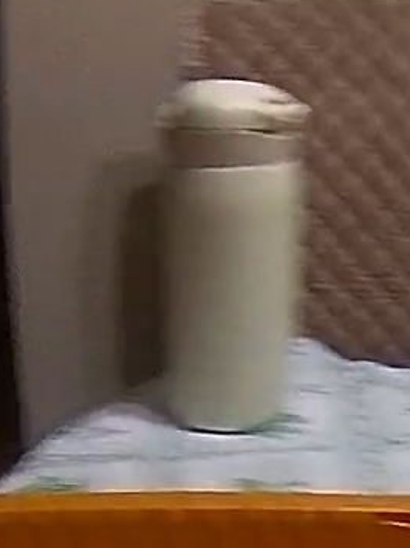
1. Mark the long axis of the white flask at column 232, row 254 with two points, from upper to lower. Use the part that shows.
column 238, row 77 and column 229, row 432
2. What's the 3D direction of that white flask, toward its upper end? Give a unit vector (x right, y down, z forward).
(-0.01, -0.96, -0.28)
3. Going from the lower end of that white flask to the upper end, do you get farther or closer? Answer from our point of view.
closer
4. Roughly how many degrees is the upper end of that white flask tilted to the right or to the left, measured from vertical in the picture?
1° right
